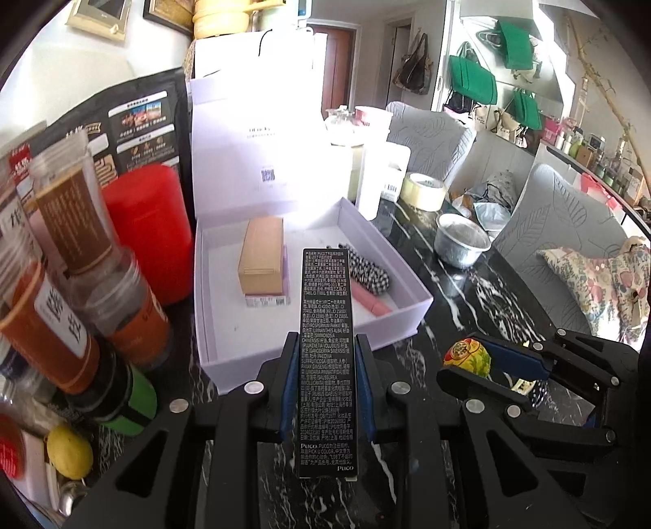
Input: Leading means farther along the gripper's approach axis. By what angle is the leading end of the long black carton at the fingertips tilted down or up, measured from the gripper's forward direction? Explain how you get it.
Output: Ends: upper (326, 248); lower (326, 478)
Axis, lower to upper (right, down, forward): x=0.00, y=-0.83, z=0.56
Fingers: x=-0.02, y=-0.22, z=0.98
Result: Up by 43°
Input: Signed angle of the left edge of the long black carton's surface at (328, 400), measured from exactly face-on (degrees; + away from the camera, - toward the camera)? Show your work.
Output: Normal (right, down, forward): x=0.04, y=-0.55, z=-0.84
Result: -3
